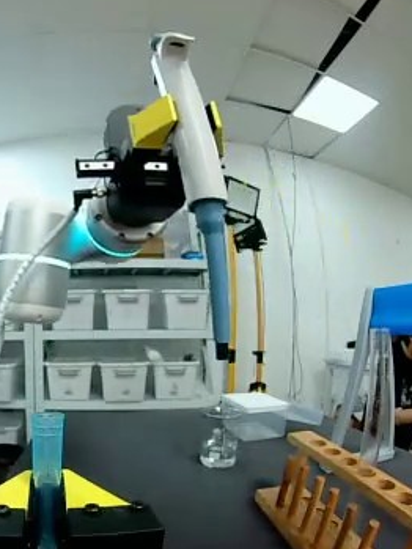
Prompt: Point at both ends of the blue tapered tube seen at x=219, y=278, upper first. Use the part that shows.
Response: x=208, y=198 and x=223, y=359

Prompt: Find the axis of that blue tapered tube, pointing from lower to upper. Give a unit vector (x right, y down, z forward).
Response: [-0.08, -0.99, 0.09]

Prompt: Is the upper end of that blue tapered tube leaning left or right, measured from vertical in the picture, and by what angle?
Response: 5 deg left.

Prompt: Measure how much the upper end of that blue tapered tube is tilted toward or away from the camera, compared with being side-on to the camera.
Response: 4 deg away from the camera.

